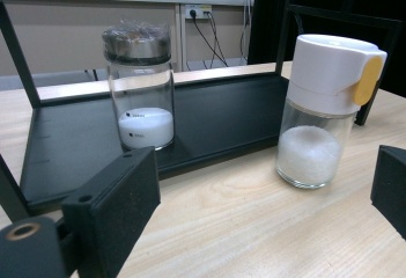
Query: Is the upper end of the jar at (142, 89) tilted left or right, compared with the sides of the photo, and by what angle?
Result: Left by 6 degrees
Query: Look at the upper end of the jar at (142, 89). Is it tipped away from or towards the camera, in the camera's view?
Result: Towards
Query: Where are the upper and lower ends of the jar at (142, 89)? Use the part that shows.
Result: (135, 21) and (148, 150)
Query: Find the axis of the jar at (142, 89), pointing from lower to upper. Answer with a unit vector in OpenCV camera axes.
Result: x=0.02, y=-0.87, z=-0.50
